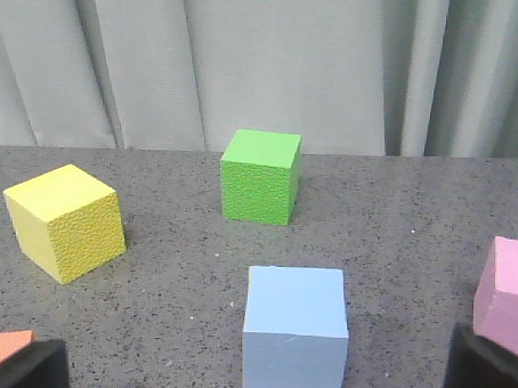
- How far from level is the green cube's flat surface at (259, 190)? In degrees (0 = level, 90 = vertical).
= 89°
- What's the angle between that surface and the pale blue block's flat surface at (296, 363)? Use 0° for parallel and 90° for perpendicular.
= 8°
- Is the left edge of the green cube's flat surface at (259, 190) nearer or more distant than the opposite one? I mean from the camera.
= more distant
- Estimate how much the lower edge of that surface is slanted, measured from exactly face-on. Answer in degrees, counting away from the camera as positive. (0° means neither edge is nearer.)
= 33
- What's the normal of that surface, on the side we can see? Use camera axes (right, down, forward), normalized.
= x=-0.21, y=0.53, z=-0.82
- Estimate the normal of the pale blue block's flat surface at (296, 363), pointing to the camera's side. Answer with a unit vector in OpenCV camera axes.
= x=-0.07, y=0.53, z=-0.84
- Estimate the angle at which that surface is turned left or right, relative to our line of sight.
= 2° left
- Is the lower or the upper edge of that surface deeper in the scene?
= lower
